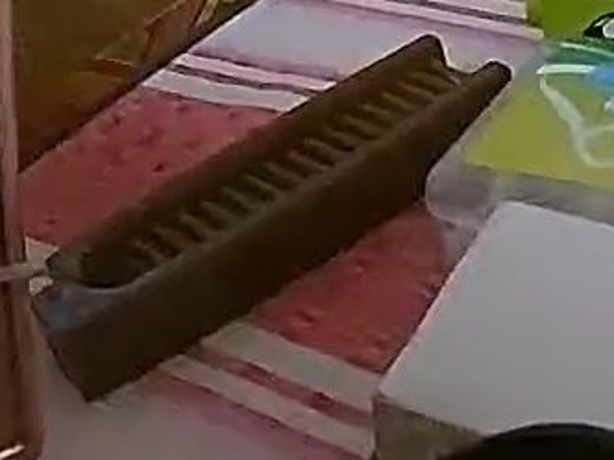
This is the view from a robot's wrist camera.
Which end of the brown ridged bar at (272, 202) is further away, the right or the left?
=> right
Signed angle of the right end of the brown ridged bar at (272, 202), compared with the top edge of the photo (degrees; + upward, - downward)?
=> 34
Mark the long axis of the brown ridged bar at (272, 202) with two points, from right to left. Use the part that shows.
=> (498, 54) and (52, 357)
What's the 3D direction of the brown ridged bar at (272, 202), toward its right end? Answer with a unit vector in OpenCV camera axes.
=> (0.76, -0.53, 0.37)
